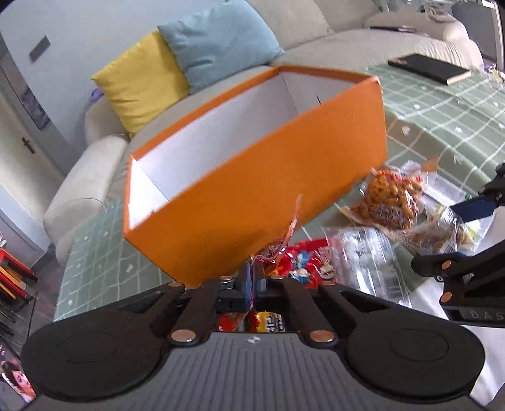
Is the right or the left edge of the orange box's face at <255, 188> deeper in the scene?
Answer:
the right edge
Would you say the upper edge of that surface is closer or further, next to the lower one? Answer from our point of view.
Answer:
closer
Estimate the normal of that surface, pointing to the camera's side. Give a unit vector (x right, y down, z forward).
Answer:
(0.41, 0.50, -0.76)
